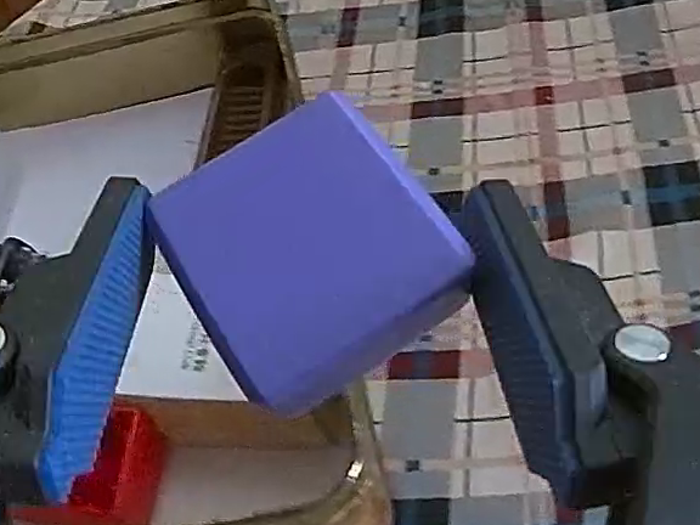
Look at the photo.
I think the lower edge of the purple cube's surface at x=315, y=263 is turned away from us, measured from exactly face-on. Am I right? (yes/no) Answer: no
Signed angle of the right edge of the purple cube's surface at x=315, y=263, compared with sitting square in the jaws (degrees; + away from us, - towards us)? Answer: -15
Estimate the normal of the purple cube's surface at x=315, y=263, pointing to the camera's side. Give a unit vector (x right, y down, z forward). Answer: (-0.21, -0.38, -0.90)
